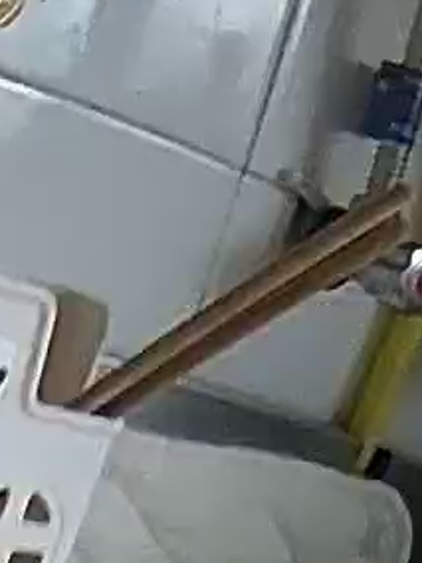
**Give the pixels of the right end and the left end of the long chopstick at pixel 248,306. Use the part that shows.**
416,204 and 81,415

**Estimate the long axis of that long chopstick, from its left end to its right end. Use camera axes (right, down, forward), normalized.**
x=0.82, y=-0.57, z=0.07

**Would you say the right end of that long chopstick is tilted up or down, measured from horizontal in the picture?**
Up.

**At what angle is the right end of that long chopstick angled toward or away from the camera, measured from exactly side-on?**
5 degrees away from the camera.

